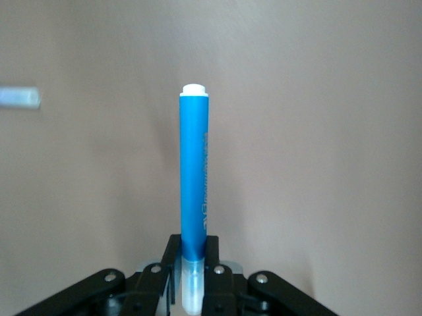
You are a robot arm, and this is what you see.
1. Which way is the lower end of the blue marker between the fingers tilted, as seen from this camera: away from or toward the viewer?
Away
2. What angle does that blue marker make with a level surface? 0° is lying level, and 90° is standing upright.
1 degree
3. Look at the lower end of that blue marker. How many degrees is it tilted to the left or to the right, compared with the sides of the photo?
Left by 1 degree
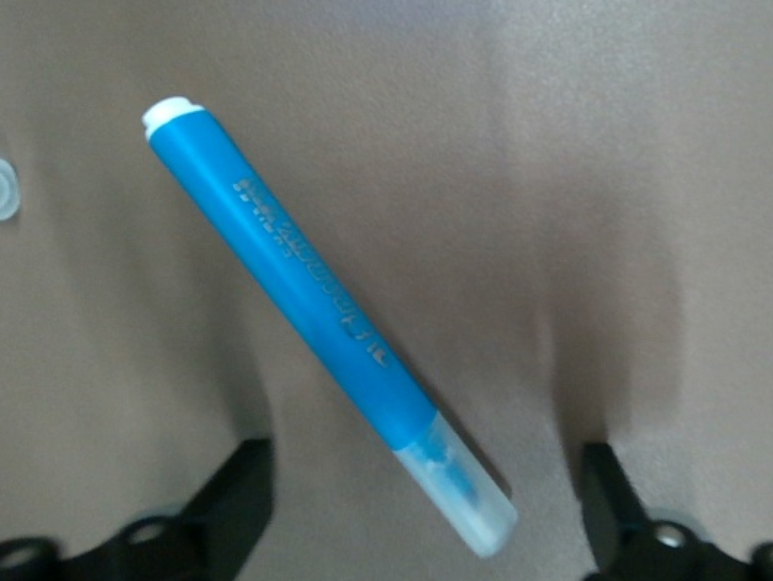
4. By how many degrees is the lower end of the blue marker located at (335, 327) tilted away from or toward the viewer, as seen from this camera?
Away by 8 degrees
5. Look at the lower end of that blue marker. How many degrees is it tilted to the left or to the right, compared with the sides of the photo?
Right by 38 degrees
